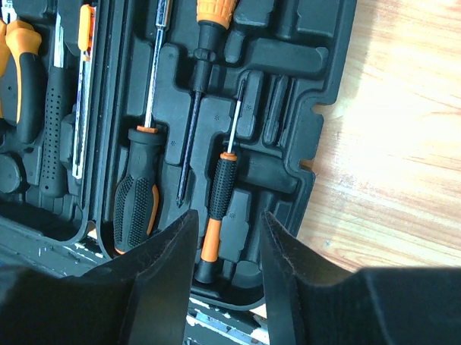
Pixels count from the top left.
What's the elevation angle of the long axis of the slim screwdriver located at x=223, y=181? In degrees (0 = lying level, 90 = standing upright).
1°.
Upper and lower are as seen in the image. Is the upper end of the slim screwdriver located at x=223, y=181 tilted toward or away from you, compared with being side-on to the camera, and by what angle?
Toward by 14°.
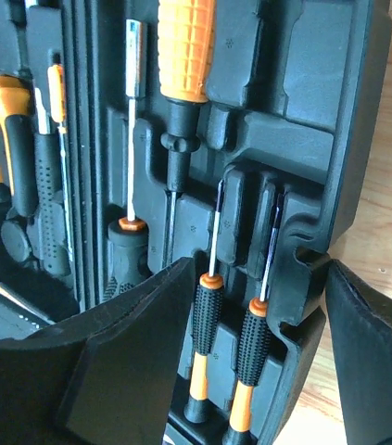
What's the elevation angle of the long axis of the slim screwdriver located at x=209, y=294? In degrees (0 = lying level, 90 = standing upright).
3°.
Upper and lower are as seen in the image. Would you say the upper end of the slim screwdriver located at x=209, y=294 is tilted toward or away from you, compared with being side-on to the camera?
Toward.
